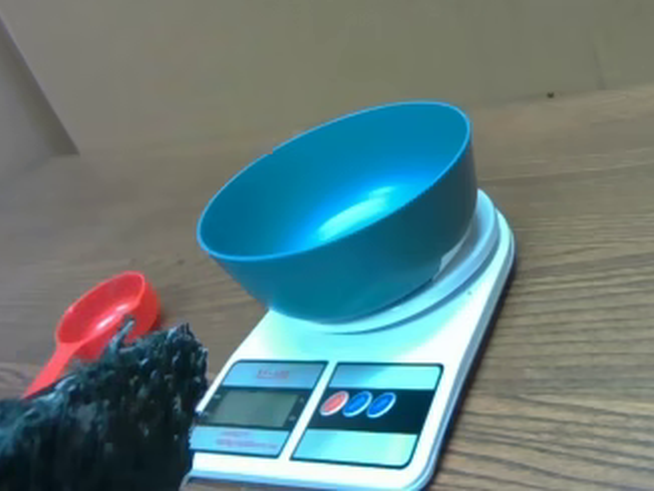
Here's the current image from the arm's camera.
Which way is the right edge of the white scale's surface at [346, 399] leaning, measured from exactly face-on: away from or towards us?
towards us
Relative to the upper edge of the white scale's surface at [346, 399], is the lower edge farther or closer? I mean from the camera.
closer
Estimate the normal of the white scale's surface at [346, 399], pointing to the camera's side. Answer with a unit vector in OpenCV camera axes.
x=-0.44, y=-0.72, z=-0.54
